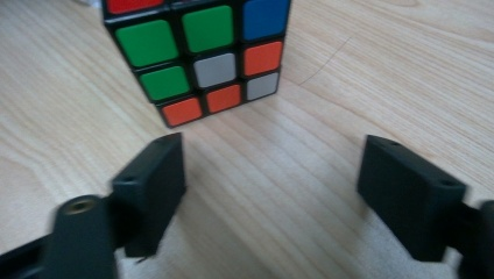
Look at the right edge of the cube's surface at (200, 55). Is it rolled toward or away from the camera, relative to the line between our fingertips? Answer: Away.
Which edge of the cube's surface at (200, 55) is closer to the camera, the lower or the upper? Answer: Upper.
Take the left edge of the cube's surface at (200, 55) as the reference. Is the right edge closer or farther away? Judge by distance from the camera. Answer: Farther away.
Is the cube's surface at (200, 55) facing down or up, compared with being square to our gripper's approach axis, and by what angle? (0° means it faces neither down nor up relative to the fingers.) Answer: Down by 41 degrees.
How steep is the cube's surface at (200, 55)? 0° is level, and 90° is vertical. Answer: 86 degrees.
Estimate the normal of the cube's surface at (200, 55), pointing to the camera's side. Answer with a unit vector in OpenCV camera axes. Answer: (0.36, 0.80, -0.49)
